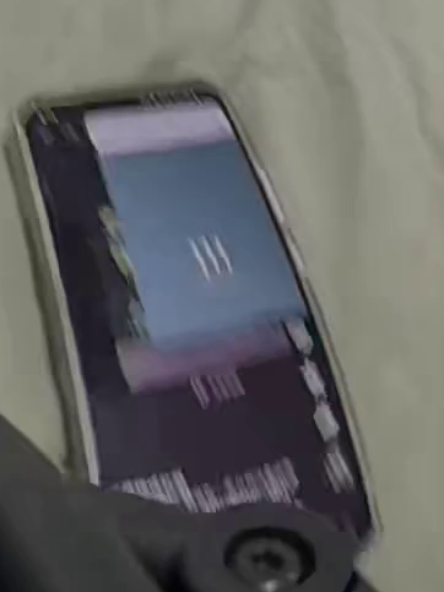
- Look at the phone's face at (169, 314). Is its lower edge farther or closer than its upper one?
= closer
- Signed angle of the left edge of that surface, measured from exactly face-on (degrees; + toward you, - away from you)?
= 24
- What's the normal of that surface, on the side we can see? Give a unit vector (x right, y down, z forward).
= (0.43, -0.41, -0.80)
